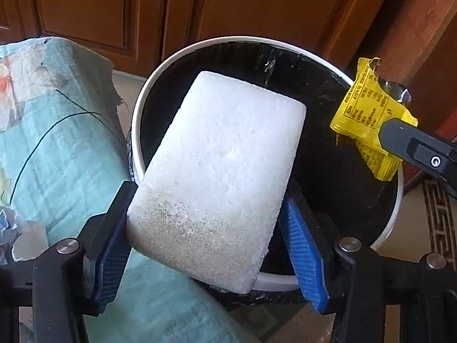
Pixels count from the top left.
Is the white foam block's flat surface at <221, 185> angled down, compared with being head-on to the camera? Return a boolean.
false

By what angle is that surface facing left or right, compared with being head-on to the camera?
right by 2 degrees

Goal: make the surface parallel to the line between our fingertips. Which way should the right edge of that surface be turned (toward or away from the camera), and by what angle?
turn it away from the camera by 1 degree

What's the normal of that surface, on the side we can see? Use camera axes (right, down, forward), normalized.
[0.06, -0.36, -0.93]

